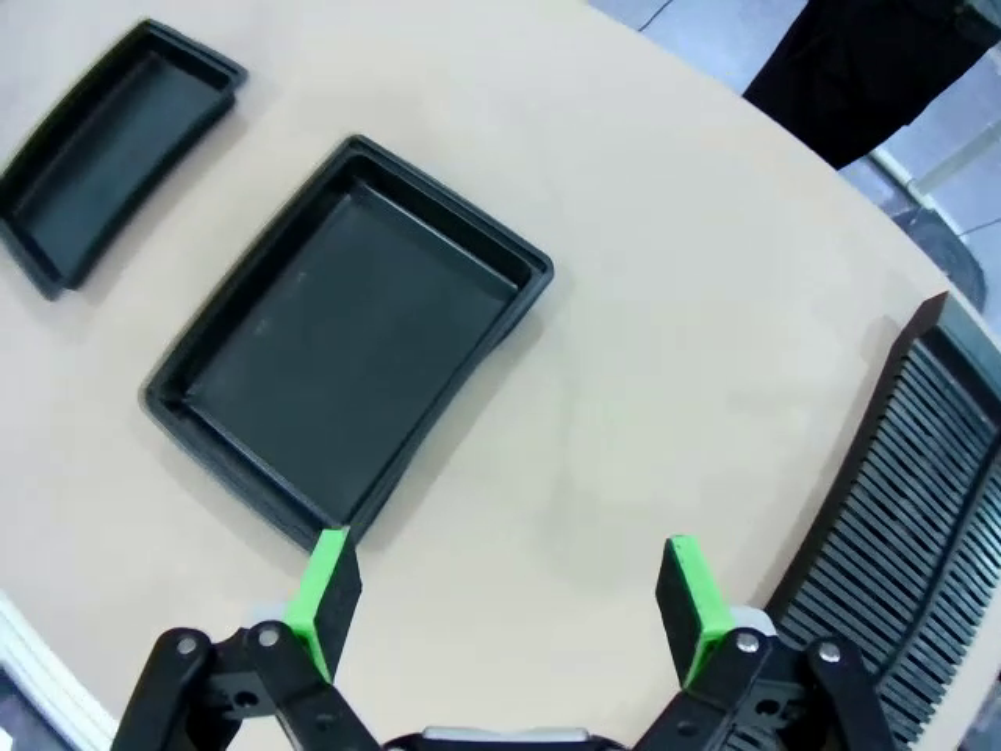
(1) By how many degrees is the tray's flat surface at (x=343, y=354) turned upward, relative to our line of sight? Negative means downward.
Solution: 13
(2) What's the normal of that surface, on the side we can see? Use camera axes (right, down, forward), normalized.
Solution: (0.08, -0.18, -0.98)
